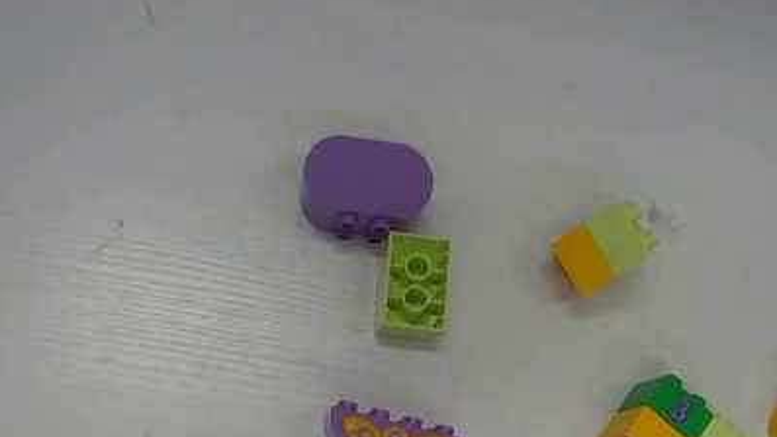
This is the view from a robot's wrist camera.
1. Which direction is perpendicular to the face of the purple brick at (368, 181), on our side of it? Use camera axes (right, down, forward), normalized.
x=0.18, y=-0.35, z=-0.92
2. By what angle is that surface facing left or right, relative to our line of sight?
9 degrees right
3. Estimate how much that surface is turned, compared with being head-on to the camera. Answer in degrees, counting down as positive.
-23
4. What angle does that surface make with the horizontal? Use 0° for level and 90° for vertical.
1 degree
